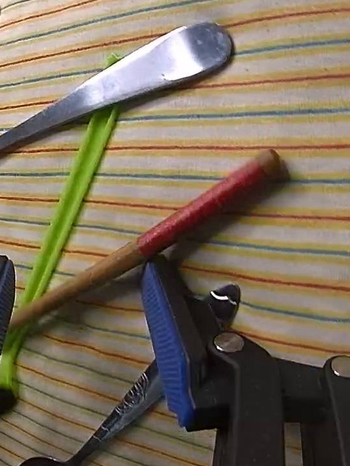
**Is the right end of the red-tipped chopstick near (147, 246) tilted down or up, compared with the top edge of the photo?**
up

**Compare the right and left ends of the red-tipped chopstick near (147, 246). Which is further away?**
the left end

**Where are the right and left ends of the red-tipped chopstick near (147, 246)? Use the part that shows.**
(281, 158) and (6, 324)

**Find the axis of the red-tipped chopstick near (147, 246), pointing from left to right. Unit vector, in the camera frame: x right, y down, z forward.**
(0.78, -0.48, -0.40)

